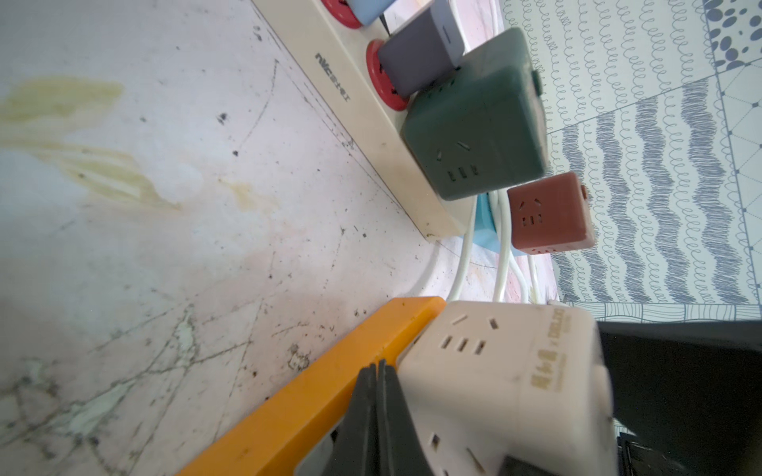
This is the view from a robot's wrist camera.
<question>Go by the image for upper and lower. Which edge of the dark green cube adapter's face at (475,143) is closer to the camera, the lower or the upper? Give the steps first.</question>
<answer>Normal (right, down, forward): [-0.33, 0.77, -0.55]
Result: upper</answer>
